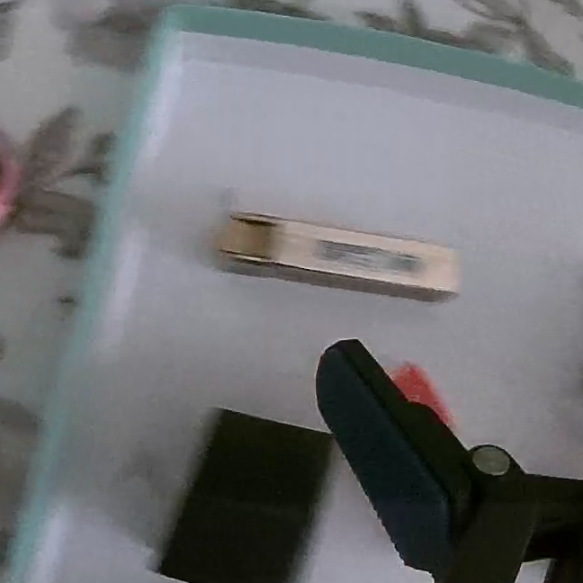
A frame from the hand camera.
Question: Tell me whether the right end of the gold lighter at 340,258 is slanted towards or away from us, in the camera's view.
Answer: away

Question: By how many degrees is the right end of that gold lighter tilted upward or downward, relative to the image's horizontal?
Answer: 11° down

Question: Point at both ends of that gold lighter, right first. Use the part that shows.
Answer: 459,281 and 219,234

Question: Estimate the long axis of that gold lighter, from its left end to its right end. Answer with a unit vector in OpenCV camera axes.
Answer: [0.97, 0.20, 0.11]

